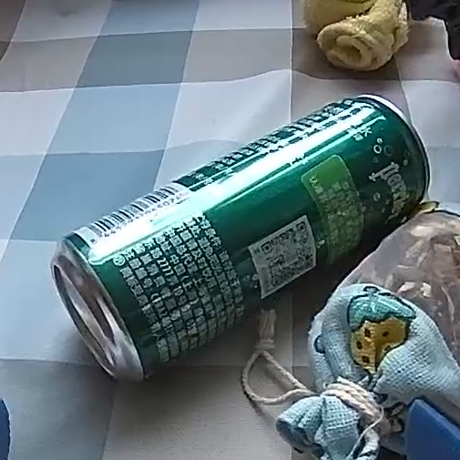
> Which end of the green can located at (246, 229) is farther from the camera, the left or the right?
Right
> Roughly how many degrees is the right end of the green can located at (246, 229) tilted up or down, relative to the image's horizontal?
30 deg up
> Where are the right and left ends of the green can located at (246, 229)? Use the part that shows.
(415, 131) and (76, 327)
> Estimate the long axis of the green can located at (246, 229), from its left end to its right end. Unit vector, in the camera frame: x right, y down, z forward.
[0.80, -0.46, 0.38]
